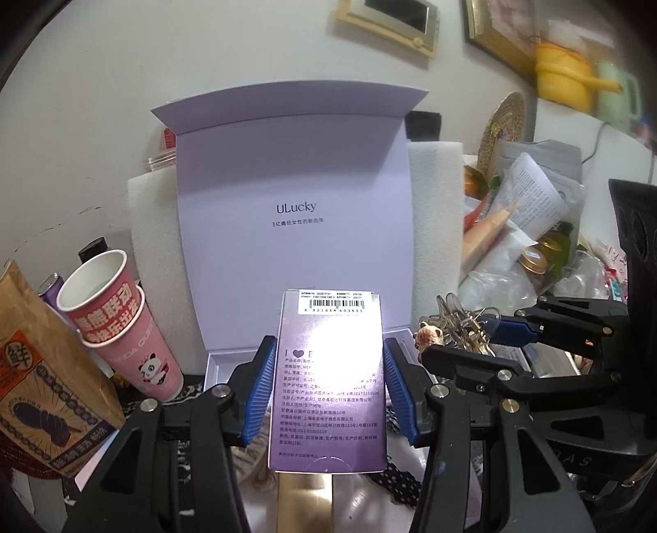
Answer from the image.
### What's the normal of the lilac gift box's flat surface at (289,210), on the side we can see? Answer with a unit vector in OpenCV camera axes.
x=0.15, y=0.19, z=-0.97

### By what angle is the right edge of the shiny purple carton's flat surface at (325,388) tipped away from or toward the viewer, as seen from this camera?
Away from the viewer by 2 deg.

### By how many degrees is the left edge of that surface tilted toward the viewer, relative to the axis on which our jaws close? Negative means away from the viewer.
2

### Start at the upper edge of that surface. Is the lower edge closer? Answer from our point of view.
Yes.

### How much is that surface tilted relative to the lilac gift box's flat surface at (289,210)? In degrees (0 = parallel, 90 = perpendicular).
49 deg.

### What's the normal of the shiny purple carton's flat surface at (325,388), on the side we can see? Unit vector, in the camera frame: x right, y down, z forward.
x=0.05, y=-0.61, z=-0.79

